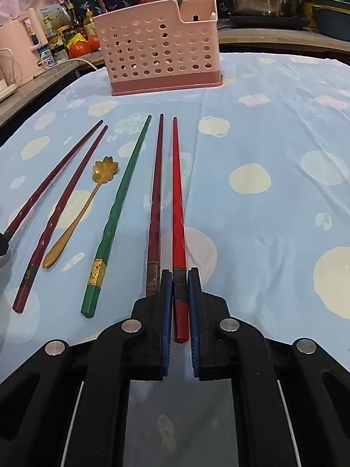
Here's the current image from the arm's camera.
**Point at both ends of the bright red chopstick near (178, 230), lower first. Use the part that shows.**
(182, 343) and (174, 117)

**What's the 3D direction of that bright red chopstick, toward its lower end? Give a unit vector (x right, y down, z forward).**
[0.01, 0.73, -0.69]

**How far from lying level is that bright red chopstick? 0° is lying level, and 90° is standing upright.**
7°

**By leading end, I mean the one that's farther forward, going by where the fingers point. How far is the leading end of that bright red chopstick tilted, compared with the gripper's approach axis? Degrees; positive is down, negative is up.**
-28

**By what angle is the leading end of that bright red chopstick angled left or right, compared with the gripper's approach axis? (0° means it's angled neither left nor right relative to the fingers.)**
left by 2°

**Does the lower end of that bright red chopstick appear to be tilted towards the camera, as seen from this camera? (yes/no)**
yes

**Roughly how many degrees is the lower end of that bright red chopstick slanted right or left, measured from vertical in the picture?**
right by 2°

